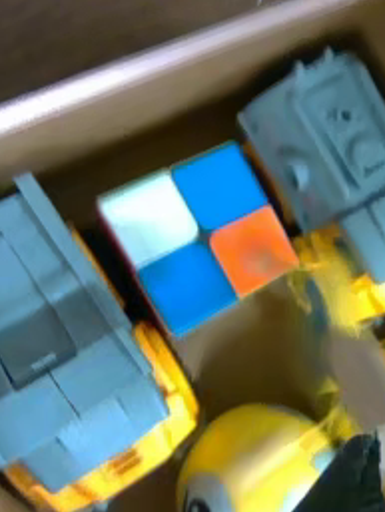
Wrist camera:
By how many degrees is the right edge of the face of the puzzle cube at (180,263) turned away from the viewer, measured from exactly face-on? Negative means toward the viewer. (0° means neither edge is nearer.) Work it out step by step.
Normal (right, down, forward): (0.11, -0.05, -0.99)
Result: 5
